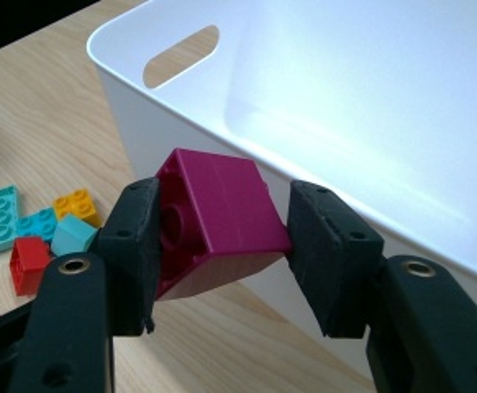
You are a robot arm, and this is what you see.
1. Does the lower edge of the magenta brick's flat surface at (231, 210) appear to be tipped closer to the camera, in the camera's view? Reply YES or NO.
YES
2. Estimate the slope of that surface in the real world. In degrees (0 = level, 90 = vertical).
29 degrees
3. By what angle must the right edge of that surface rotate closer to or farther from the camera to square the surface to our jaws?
Turn it closer to the camera by 23 degrees
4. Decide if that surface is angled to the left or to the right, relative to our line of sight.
To the right
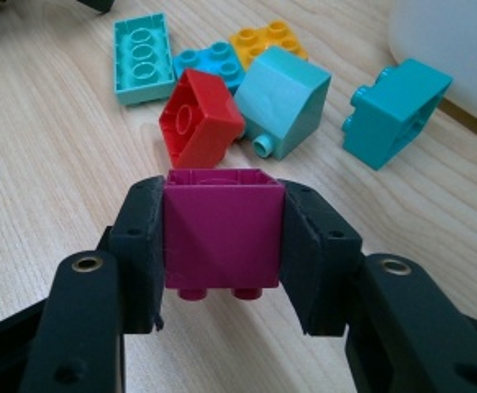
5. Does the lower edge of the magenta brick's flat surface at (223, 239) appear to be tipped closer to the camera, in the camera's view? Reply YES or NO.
NO
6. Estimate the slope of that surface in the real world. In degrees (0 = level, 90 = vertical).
44 degrees
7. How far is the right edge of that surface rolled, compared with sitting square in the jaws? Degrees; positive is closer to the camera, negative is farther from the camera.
1
